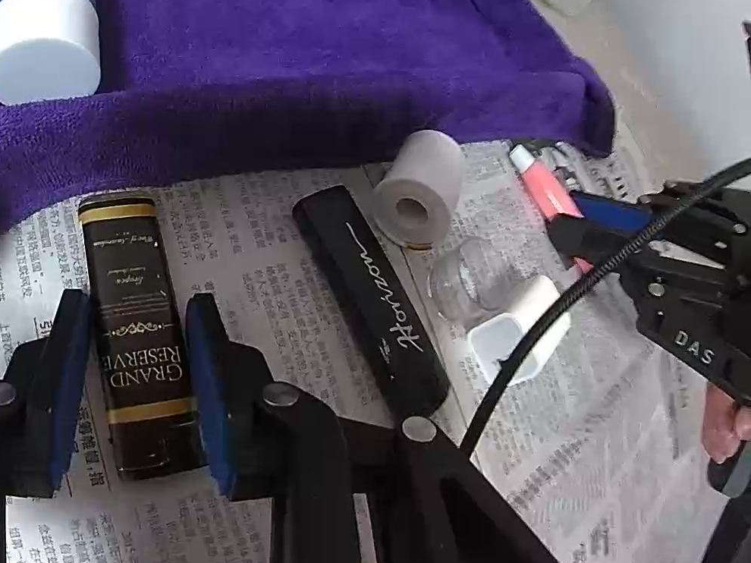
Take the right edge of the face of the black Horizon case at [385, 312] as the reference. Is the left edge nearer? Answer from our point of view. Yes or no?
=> yes
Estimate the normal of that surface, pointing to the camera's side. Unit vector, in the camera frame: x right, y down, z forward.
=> [0.45, -0.30, -0.84]
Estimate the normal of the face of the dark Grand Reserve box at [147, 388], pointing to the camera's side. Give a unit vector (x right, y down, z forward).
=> [0.50, -0.26, -0.82]
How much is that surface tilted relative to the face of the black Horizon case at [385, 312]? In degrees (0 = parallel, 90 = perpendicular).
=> 4 deg
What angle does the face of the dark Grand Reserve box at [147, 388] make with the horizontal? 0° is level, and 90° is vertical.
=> 5 deg
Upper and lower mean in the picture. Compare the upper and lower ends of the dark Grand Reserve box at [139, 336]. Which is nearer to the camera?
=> the lower end
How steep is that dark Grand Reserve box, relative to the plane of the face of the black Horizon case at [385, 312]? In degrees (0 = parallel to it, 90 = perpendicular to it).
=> 2 deg
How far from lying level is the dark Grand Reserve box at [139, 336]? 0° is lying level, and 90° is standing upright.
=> 3 deg
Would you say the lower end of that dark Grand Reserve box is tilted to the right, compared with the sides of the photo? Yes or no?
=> yes
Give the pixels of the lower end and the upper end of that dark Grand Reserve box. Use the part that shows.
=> [162, 476] and [117, 194]
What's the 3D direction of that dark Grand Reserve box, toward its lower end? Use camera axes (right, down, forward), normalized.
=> [0.30, 0.94, -0.13]
